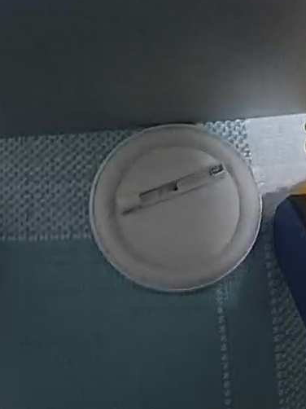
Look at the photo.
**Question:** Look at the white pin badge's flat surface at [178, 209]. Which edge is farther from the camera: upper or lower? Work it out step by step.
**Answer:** Normal (right, down, forward): [0.11, -0.18, -0.98]
Result: the upper edge

